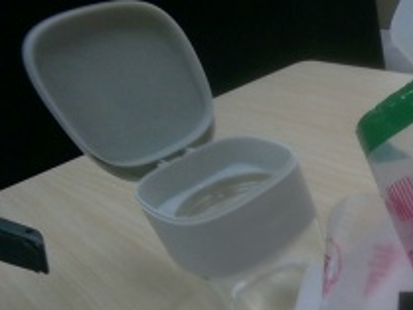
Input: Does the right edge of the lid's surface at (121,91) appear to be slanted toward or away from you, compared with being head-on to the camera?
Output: away from me
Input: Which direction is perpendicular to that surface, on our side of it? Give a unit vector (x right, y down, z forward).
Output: [0.51, 0.19, -0.84]
